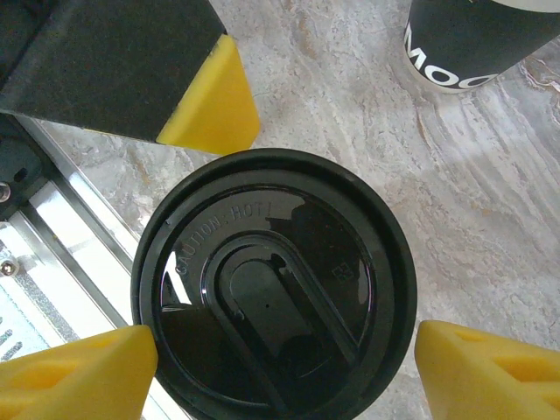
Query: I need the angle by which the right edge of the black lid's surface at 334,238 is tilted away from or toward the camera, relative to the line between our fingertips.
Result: toward the camera by 1 degree
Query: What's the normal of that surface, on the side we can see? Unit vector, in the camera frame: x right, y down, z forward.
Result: (-0.02, -0.18, -0.98)
